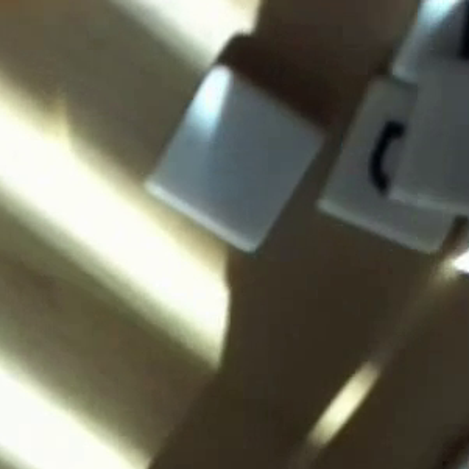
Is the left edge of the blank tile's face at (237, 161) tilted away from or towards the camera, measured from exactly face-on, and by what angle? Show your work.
Normal (right, down, forward): (0.12, 0.07, -0.99)
Result: towards by 7°
